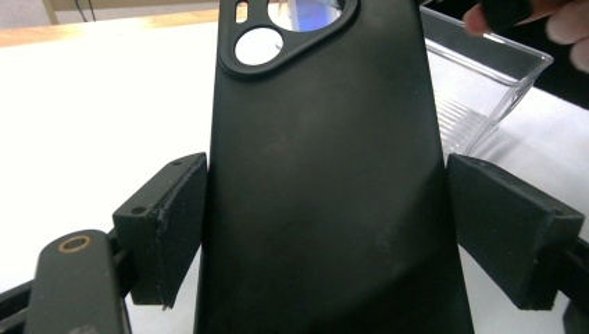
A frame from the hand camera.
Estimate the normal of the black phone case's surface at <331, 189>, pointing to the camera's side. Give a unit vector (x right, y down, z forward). [-0.05, -0.32, -0.95]
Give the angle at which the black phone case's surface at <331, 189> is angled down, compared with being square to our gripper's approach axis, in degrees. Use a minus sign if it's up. -36
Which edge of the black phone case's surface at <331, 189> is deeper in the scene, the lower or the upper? upper
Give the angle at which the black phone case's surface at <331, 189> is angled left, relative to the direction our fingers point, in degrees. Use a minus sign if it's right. 4
